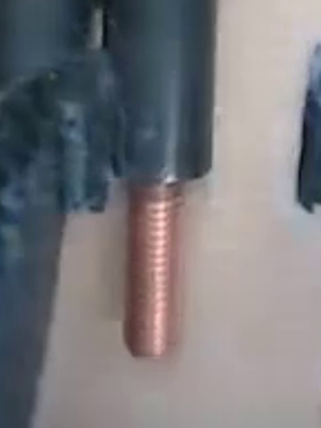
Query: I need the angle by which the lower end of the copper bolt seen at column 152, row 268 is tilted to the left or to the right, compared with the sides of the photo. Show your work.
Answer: Ends: lower column 151, row 357; upper column 152, row 183
Result: 0 degrees
